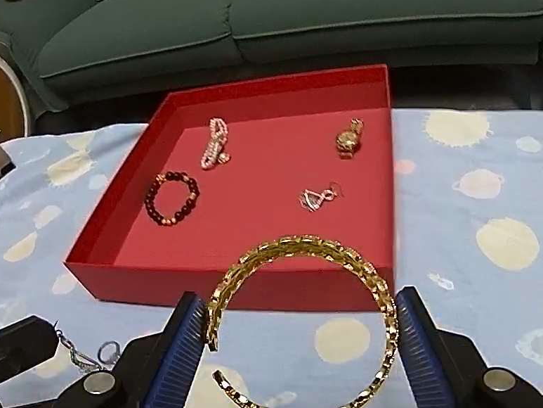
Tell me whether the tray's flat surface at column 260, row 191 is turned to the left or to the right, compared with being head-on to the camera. Left.
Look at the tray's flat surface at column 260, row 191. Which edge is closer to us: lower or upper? The lower edge.
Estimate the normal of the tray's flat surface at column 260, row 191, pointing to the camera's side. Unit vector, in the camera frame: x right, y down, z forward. x=-0.25, y=-0.69, z=-0.67
